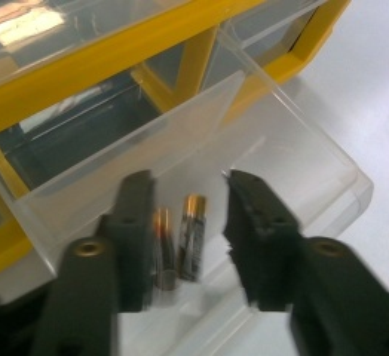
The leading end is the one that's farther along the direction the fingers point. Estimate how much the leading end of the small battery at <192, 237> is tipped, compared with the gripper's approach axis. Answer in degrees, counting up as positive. 46
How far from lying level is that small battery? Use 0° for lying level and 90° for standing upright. 2°
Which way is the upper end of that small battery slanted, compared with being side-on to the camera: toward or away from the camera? away from the camera
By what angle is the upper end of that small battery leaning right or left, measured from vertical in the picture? right by 4°
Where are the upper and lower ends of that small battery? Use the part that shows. <195, 194> and <189, 281>
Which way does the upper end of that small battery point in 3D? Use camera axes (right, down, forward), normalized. x=0.06, y=-0.89, z=0.46
